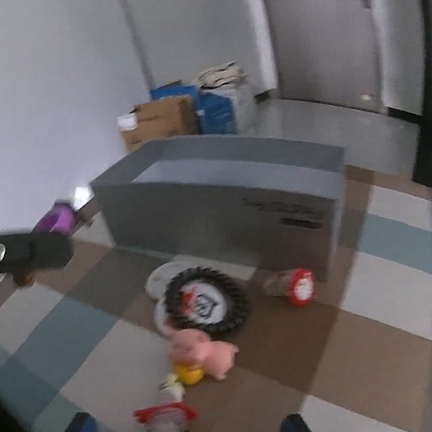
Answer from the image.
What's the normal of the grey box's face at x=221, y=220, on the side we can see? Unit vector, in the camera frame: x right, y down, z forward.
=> [-0.39, 0.52, -0.76]
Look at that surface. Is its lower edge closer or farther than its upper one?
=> Farther.
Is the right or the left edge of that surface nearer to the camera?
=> Right.
